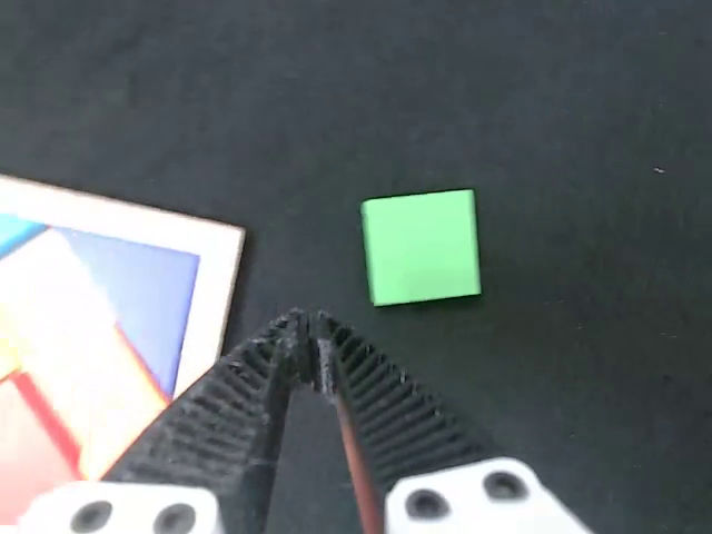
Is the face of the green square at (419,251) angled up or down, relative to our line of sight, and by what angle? 3 deg down.
